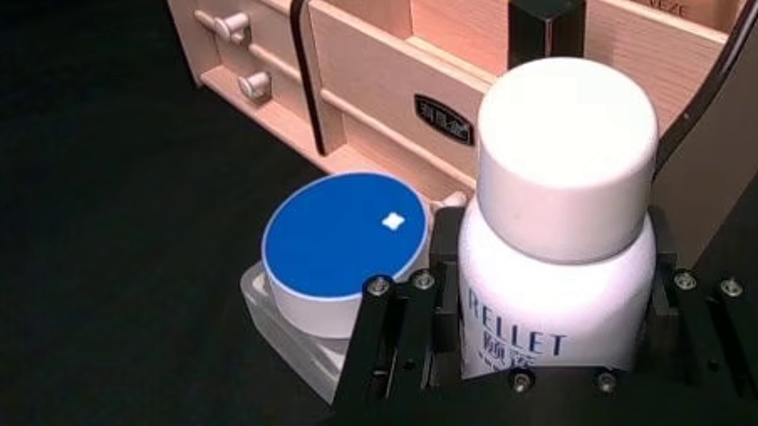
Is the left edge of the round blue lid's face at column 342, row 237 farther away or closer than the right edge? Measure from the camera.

farther away

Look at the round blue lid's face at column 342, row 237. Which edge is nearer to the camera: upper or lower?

lower

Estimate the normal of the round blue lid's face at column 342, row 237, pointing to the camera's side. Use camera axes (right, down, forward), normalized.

[-0.13, -0.68, -0.72]

